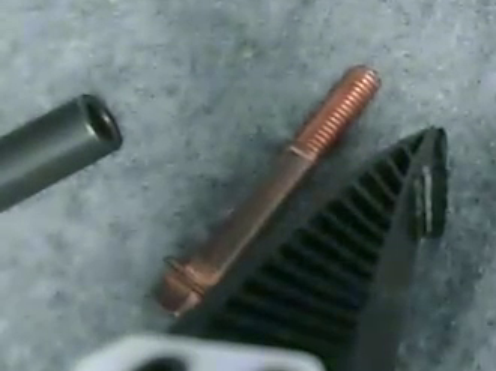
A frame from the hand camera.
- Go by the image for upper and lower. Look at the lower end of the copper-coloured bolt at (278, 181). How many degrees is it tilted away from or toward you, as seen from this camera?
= toward me by 3 deg
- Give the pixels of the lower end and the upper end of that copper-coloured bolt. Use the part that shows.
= (169, 311) and (372, 70)
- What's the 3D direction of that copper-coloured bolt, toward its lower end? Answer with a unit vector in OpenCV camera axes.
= [-0.63, 0.77, -0.02]
